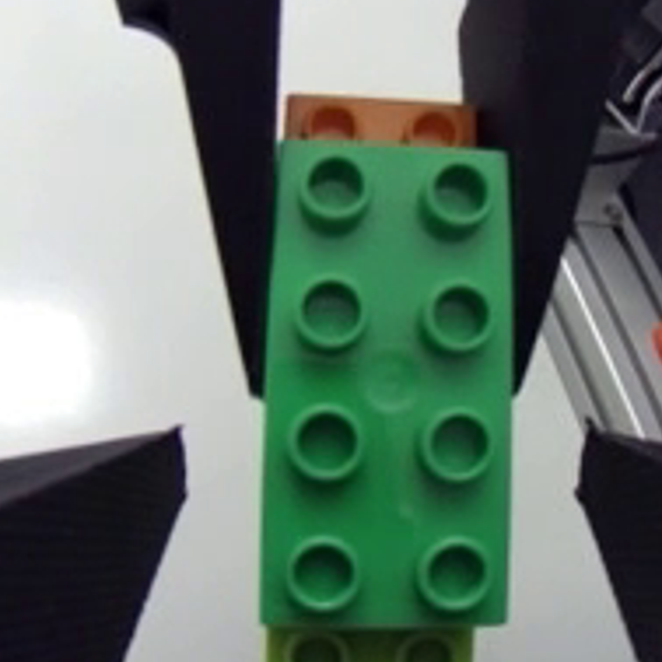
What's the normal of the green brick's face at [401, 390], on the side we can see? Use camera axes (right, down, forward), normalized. x=-0.02, y=-0.13, z=-0.99
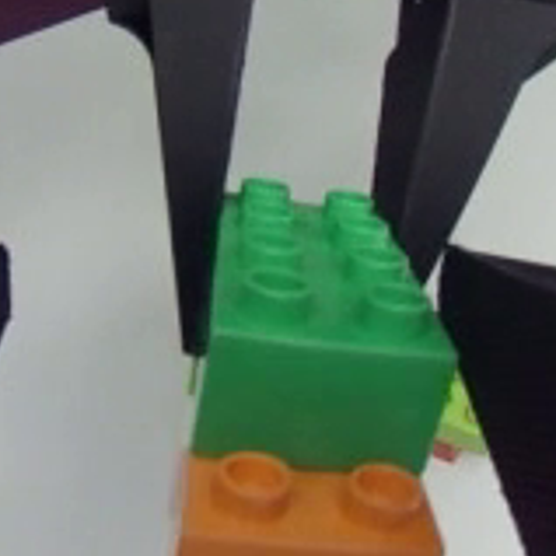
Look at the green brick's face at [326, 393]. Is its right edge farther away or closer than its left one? Farther away
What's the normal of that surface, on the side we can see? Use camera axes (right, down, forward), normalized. x=0.09, y=0.29, z=-0.95
